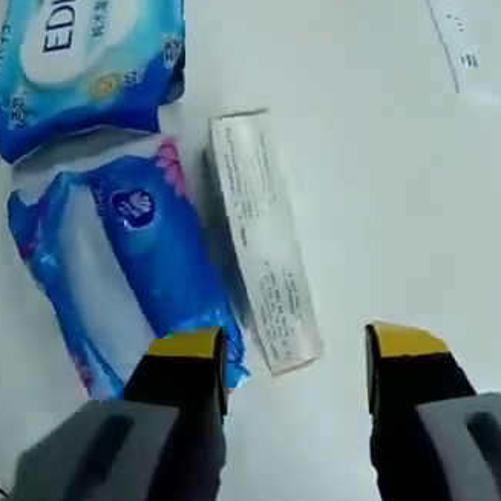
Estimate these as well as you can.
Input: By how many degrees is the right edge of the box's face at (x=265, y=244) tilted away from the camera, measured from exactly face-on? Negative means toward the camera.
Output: 19
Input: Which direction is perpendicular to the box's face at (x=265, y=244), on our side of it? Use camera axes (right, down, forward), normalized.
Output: [0.28, 0.11, -0.95]
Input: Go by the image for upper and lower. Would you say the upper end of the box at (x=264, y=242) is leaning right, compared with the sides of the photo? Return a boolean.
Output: false
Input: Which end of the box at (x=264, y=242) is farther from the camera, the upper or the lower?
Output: the lower end
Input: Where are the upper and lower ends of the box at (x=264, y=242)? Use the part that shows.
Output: (x=235, y=114) and (x=298, y=369)
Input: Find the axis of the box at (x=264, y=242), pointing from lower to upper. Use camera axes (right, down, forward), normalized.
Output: [-0.23, -0.95, -0.18]
